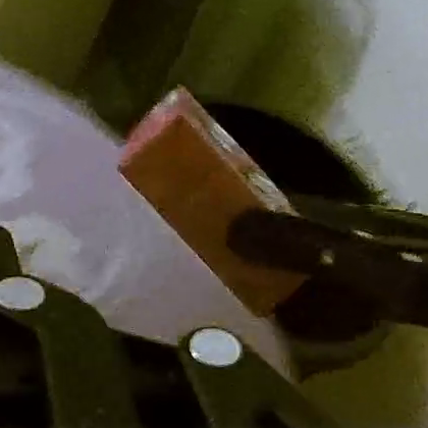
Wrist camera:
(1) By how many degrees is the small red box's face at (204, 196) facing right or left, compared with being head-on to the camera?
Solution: 0 degrees.
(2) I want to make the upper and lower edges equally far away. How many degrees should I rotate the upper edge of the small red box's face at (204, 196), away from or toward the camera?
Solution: Turn it 19 degrees away from the camera.
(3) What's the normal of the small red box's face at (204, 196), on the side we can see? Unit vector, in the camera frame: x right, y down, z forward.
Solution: x=0.02, y=0.35, z=-0.94
